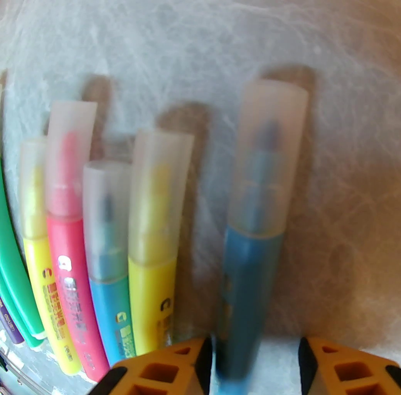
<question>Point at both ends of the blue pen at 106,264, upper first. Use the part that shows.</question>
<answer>106,160 and 123,364</answer>
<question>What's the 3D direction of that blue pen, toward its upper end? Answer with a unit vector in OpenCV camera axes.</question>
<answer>x=0.10, y=-0.97, z=-0.20</answer>
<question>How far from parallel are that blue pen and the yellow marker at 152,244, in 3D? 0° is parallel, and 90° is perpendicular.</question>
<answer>2°</answer>
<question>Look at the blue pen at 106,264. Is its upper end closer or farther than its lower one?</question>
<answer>closer</answer>
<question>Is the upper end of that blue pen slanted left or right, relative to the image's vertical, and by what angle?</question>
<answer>5° left</answer>
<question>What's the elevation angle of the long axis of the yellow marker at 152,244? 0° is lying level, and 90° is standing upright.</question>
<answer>6°</answer>
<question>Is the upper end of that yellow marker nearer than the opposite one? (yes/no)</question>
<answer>yes</answer>
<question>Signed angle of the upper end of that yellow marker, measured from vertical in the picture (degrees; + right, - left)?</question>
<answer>3</answer>
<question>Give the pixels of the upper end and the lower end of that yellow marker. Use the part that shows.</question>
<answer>165,131 and 152,355</answer>
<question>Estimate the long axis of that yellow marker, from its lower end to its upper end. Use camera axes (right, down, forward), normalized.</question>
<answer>x=0.14, y=-0.97, z=-0.20</answer>
